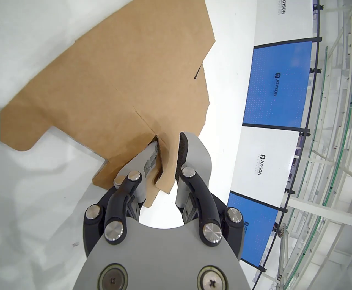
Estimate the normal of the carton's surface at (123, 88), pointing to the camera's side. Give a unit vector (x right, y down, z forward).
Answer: x=0.78, y=0.20, z=-0.59
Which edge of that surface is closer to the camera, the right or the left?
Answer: left
